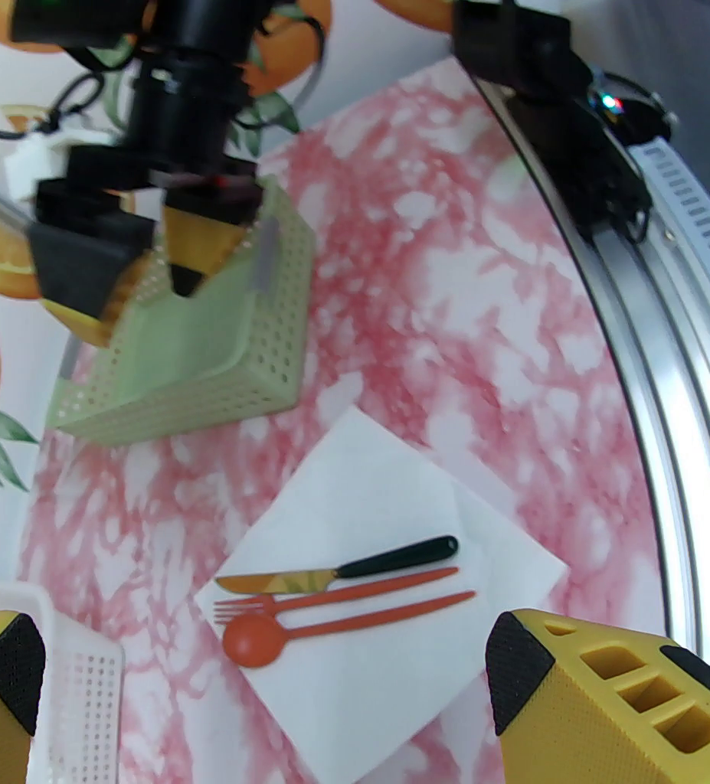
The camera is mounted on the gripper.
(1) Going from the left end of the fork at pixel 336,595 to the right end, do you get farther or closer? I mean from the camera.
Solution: Closer.
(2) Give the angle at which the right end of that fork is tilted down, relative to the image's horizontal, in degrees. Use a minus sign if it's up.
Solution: -10
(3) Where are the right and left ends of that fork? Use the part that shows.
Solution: 458,570 and 213,611
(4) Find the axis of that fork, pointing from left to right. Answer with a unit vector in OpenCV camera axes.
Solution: x=0.86, y=-0.34, z=-0.38
